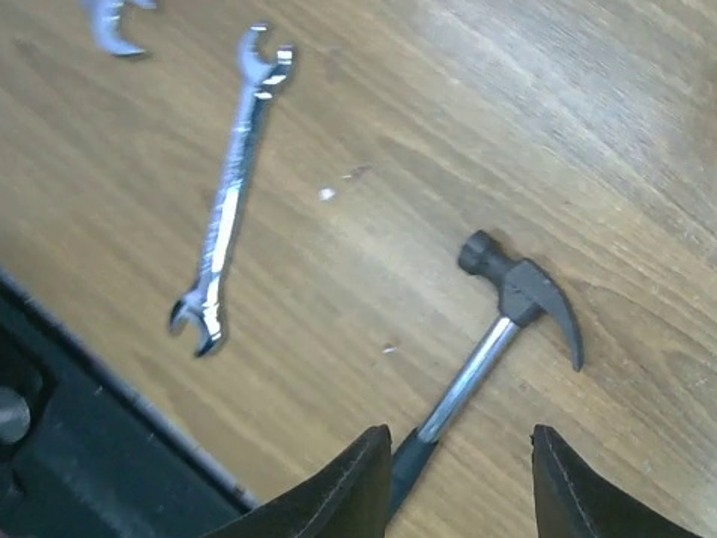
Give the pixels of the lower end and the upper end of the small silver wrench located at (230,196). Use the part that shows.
(188,355) and (275,27)
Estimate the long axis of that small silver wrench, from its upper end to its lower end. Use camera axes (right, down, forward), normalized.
x=-0.32, y=0.92, z=0.21
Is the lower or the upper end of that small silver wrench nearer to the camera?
Upper.
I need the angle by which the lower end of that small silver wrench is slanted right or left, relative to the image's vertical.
15° left.
